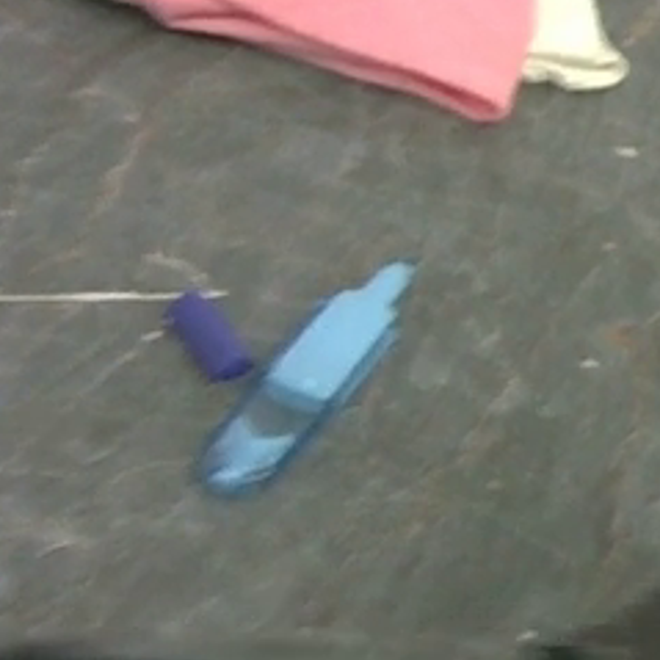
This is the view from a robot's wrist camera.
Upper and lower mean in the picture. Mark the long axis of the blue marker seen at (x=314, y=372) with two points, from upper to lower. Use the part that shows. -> (x=408, y=262) and (x=213, y=492)
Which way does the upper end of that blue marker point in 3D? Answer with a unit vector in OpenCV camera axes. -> x=0.45, y=-0.61, z=0.65
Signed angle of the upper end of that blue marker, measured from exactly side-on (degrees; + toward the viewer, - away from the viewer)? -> -39
